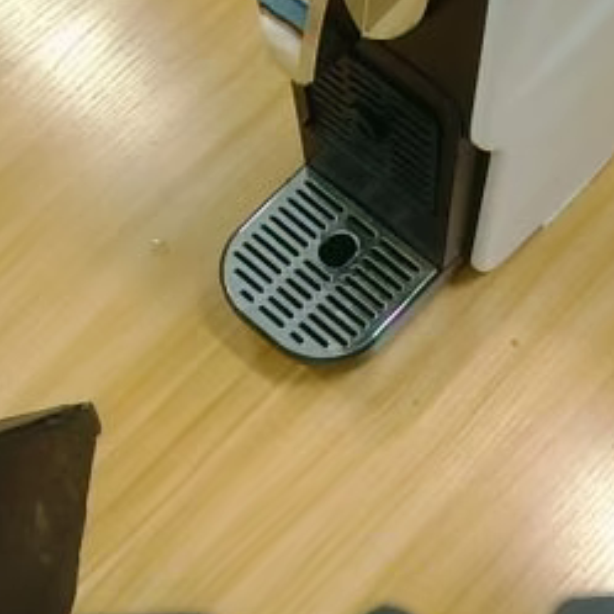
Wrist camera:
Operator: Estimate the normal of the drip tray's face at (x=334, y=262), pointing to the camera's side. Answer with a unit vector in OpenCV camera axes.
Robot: [-0.07, -0.44, -0.90]
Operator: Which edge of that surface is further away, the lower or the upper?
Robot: Upper
